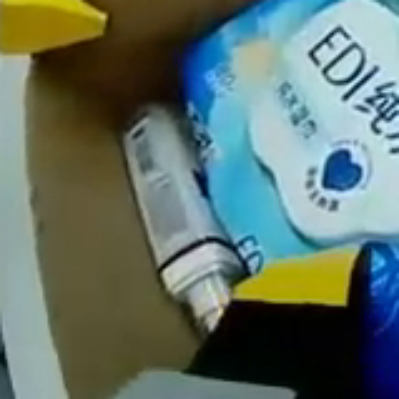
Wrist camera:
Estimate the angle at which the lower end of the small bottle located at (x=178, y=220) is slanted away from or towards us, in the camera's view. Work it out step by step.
Ends: lower (x=224, y=327); upper (x=141, y=109)
Axis, upper to lower (right, down, forward): (0.30, 0.77, -0.56)
Result: towards us by 35°
